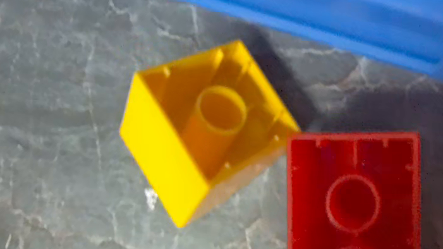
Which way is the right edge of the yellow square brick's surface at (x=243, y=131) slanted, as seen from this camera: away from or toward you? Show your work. Normal (right, down, forward): (0.28, -0.49, -0.82)
Result: Away
